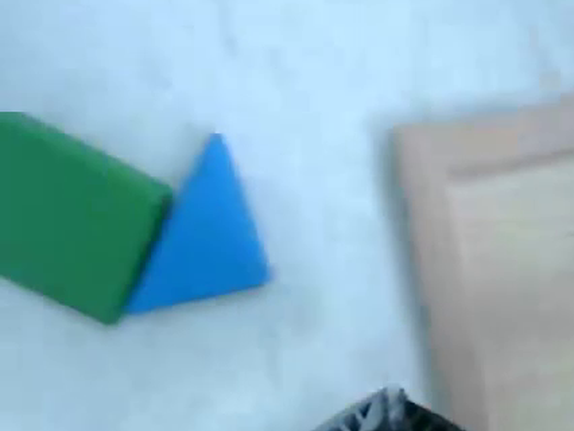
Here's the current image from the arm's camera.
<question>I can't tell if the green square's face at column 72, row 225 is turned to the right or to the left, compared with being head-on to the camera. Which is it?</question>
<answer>Left.</answer>
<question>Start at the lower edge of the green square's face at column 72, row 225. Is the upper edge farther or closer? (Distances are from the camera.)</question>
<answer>Closer.</answer>
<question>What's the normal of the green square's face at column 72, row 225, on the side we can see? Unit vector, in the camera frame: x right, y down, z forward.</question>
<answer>[-0.22, 0.18, -0.96]</answer>
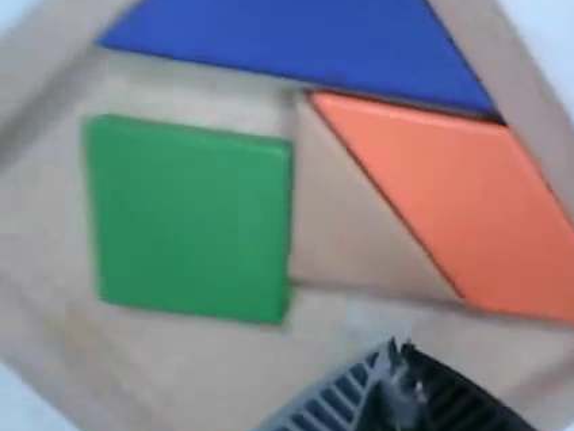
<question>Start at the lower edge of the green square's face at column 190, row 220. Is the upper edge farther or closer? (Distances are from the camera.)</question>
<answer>Closer.</answer>
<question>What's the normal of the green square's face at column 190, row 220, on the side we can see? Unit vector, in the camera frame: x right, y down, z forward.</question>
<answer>[-0.23, 0.36, -0.91]</answer>
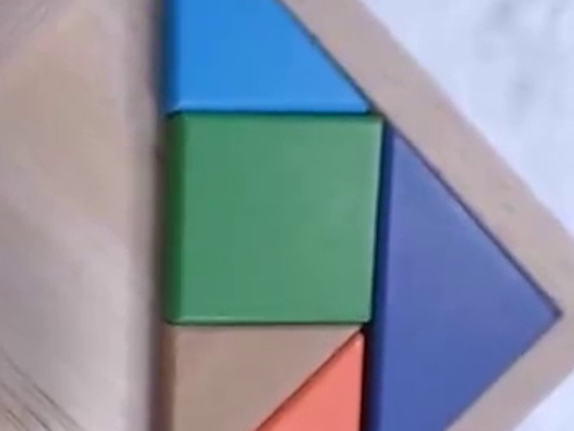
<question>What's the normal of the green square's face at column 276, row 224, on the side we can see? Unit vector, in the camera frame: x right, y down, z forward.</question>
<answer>[0.34, -0.07, -0.94]</answer>
